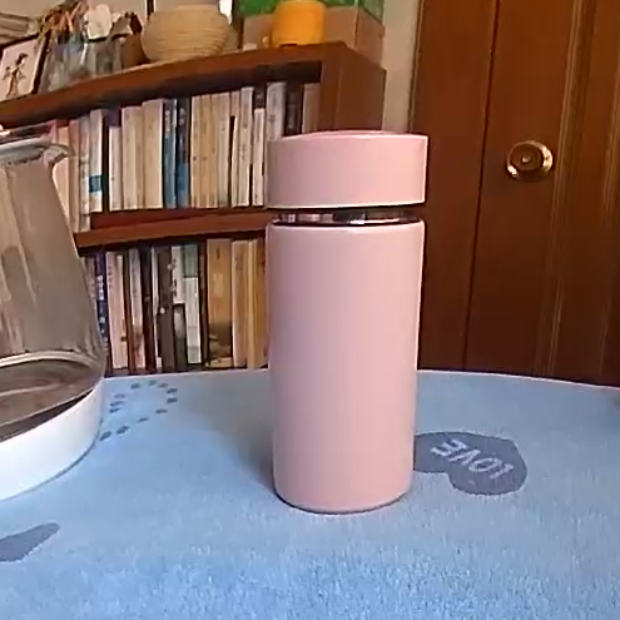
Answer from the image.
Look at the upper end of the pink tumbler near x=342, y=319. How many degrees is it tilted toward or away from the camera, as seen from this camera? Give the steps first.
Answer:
Ends: upper x=353, y=130; lower x=338, y=511
Axis, lower to upper (right, down, forward): x=0.00, y=-0.98, z=-0.21
Result: 14 degrees toward
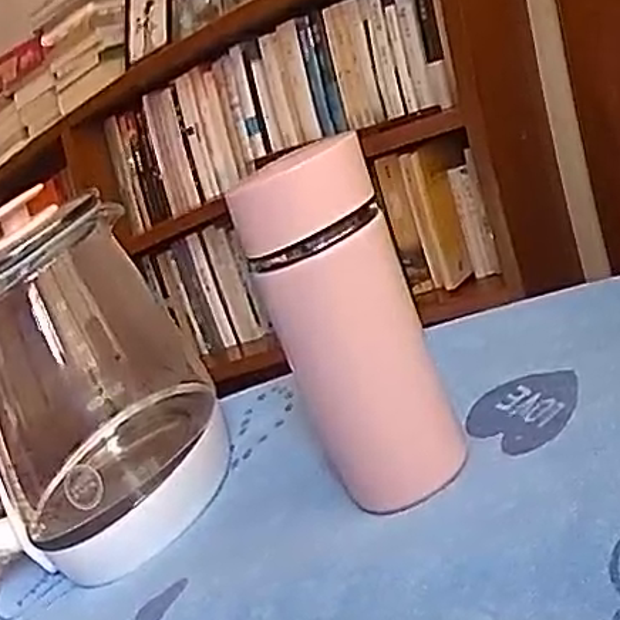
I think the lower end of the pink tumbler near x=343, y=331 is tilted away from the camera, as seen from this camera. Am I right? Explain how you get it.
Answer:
Ends: lower x=413, y=503; upper x=287, y=154
Axis, upper to lower (right, down, forward): x=0.38, y=0.89, z=0.26
Result: Yes
